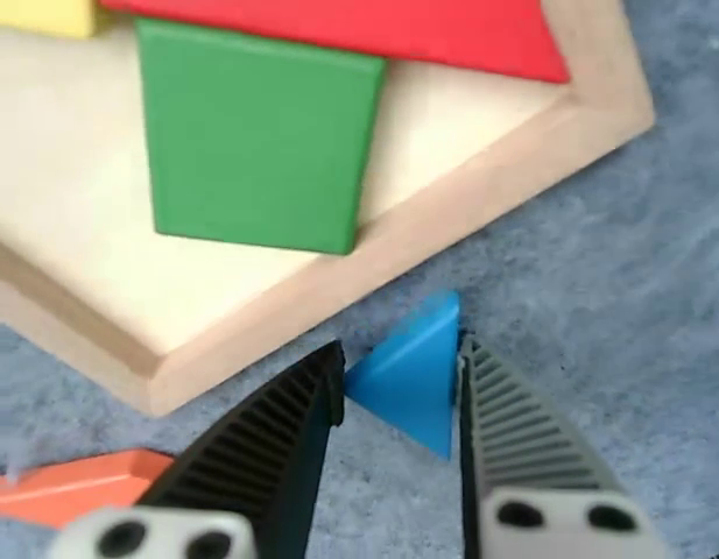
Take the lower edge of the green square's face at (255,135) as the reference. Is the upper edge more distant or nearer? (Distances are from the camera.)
Nearer
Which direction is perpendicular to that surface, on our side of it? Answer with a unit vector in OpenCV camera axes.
(0.02, 0.60, -0.80)
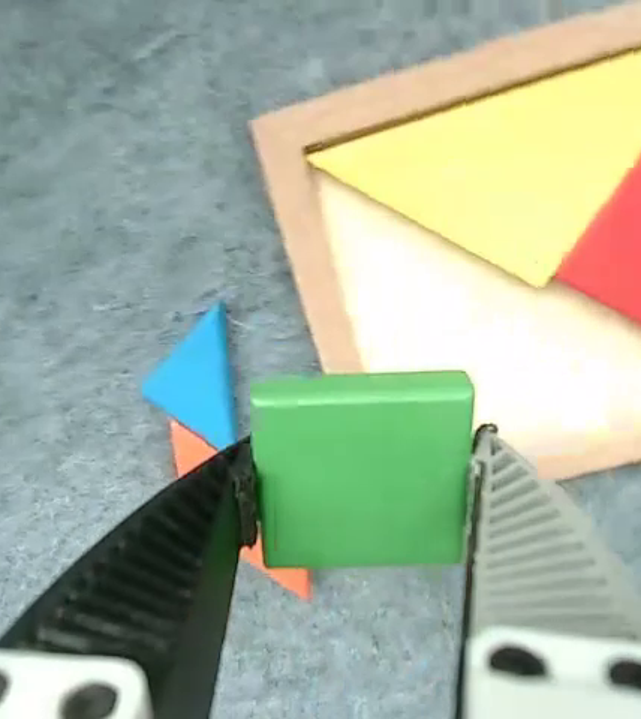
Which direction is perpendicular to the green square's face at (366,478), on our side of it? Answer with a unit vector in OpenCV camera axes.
(-0.02, 0.40, -0.92)
